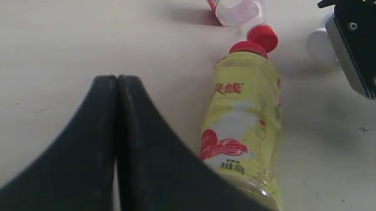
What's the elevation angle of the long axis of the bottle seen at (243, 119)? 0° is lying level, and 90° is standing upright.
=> 0 degrees.
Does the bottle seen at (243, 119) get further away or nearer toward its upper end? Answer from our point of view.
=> Further away.
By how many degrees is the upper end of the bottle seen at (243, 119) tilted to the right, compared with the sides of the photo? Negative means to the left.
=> 1
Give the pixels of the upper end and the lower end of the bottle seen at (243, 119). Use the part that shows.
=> (244, 41) and (241, 205)
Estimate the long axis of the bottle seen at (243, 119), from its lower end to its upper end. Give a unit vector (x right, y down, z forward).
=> x=0.14, y=-0.66, z=0.74
